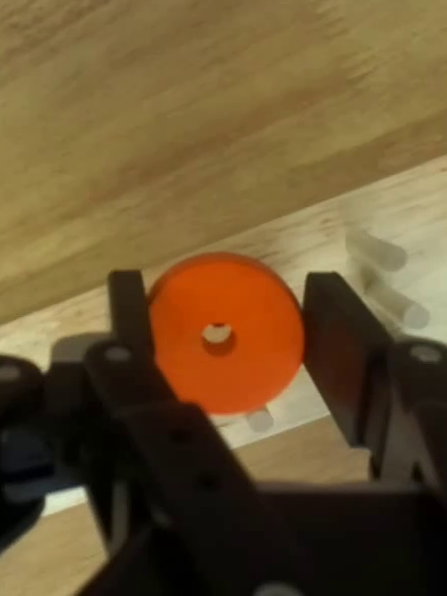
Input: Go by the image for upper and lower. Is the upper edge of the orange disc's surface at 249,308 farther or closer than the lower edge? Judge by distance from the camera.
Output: closer
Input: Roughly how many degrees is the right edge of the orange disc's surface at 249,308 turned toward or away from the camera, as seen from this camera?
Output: away from the camera by 3 degrees
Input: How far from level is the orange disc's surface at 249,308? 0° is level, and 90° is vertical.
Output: 6 degrees
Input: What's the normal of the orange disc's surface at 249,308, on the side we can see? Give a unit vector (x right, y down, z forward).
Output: x=0.02, y=0.19, z=-0.98
